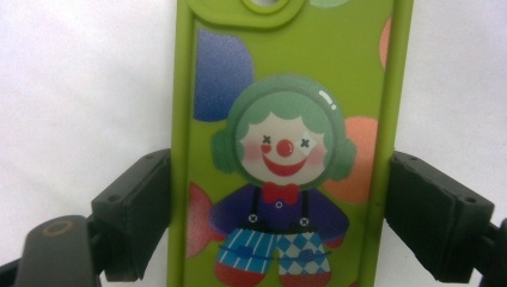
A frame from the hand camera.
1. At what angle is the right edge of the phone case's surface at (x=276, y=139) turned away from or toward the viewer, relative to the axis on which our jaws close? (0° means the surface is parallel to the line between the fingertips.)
1 degree toward the viewer.
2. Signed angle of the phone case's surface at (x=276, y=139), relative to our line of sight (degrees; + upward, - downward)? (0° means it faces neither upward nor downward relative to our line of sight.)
-6
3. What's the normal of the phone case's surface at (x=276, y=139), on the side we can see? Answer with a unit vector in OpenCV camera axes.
x=-0.01, y=0.12, z=-0.99
